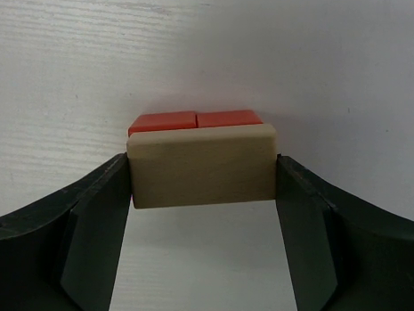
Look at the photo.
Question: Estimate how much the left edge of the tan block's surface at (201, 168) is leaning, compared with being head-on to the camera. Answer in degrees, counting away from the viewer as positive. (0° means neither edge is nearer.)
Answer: -3

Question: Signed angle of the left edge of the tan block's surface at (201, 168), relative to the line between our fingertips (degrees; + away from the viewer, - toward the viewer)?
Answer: -3

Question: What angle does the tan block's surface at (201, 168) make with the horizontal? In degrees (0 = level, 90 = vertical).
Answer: 3°

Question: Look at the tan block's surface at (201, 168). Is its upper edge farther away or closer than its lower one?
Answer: closer

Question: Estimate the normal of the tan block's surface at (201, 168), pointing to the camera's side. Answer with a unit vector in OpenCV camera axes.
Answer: [0.06, 0.36, -0.93]

